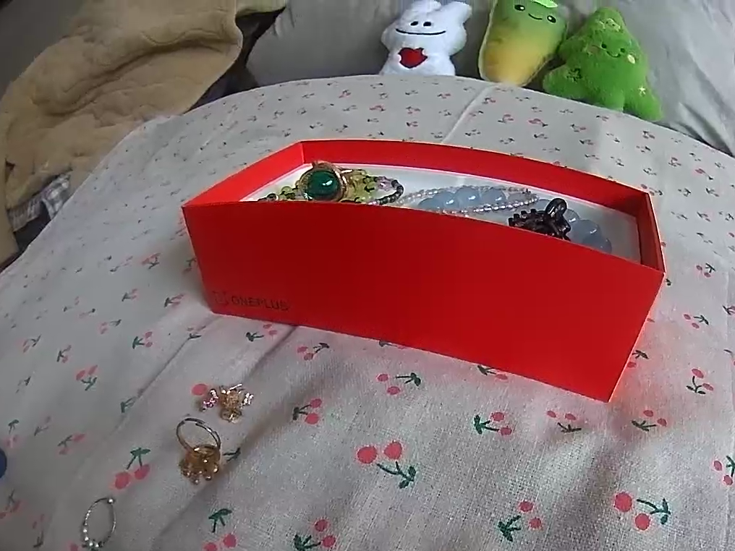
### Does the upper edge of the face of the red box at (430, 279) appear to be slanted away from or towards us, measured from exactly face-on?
Towards.

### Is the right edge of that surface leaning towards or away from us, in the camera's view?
Towards.

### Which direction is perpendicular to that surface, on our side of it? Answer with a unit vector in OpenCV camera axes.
(-0.42, 0.46, -0.78)

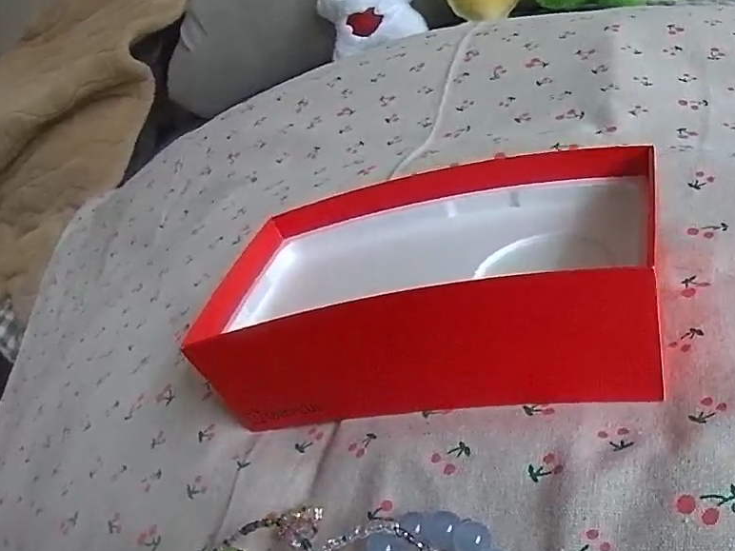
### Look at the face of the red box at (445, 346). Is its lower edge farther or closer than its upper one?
Farther.

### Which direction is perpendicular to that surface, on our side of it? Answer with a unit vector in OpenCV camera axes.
(-0.30, 0.60, -0.74)

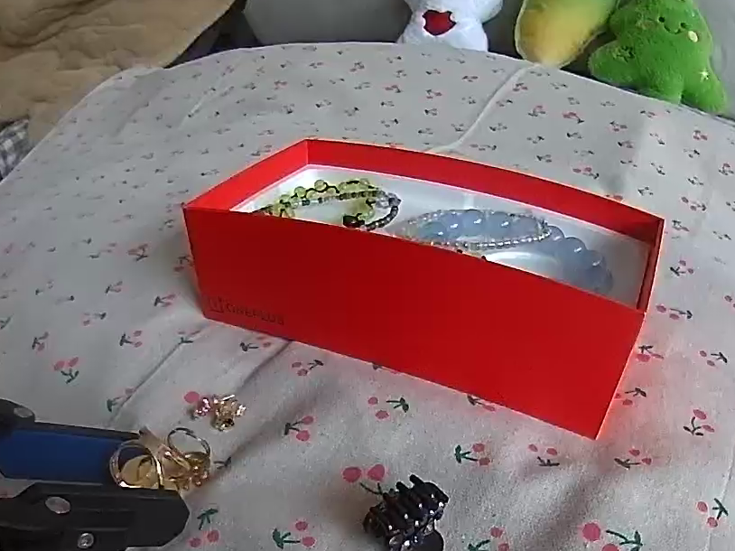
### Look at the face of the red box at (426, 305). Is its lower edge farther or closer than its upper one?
Farther.

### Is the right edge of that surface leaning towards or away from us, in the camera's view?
Towards.

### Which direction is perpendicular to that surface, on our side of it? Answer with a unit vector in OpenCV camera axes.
(-0.47, 0.43, -0.77)

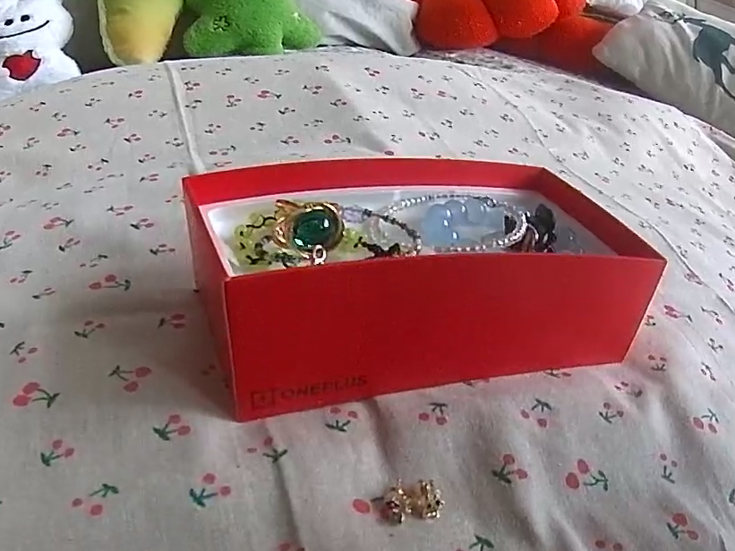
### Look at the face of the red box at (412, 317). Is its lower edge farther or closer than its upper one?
Farther.

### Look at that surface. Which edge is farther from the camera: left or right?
The right edge.

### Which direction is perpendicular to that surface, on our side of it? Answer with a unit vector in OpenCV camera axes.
(0.37, 0.48, -0.80)

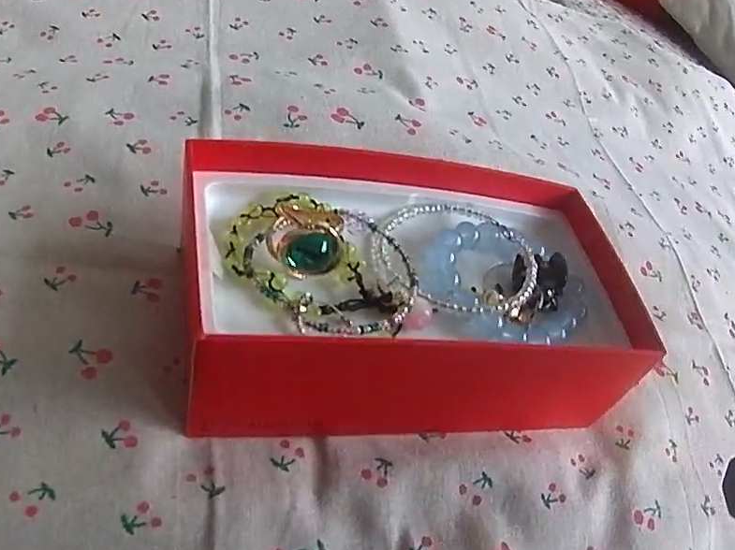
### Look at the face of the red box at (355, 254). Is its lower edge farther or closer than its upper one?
Closer.

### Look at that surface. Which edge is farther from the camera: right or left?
The right edge.

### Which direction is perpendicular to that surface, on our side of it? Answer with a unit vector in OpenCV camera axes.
(0.29, -0.63, -0.72)

